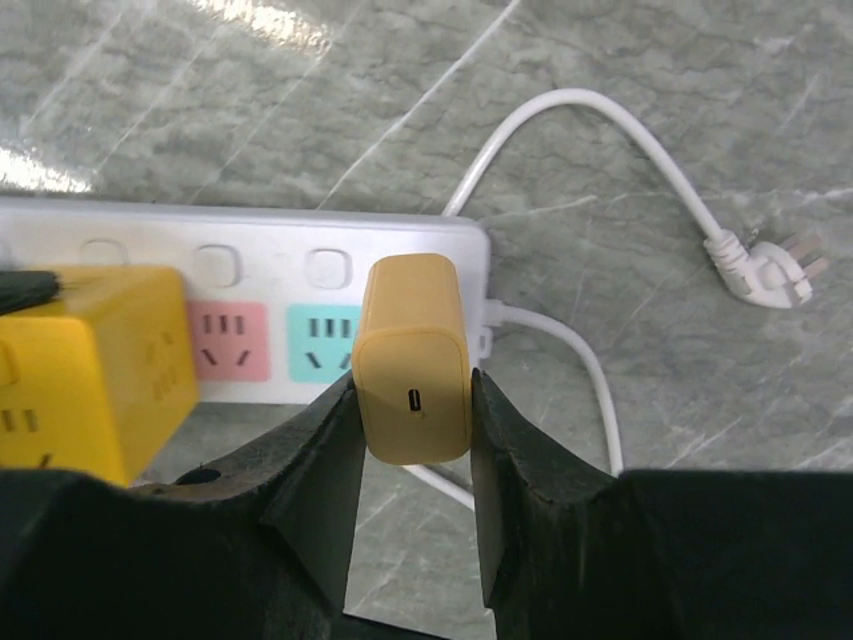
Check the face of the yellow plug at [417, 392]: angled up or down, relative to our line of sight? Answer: Down
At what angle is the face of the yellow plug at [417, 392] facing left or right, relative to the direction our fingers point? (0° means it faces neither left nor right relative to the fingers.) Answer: Right by 3 degrees
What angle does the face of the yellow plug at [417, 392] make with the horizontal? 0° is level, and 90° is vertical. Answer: 13 degrees
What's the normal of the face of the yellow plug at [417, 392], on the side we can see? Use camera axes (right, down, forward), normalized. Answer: (0.02, 0.51, -0.86)
